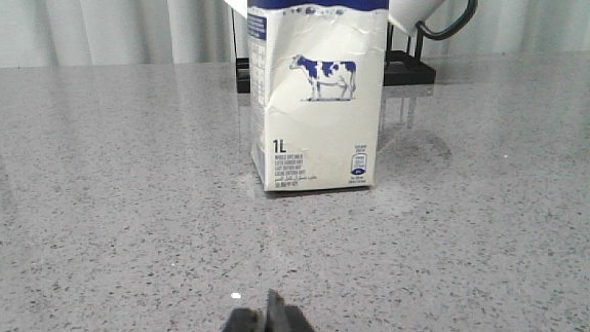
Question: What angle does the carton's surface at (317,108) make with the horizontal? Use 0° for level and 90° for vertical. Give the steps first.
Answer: Normal (right, down, forward): [0.16, 0.35, -0.92]
Up: [0.00, -0.93, -0.38]
Result: 89 degrees

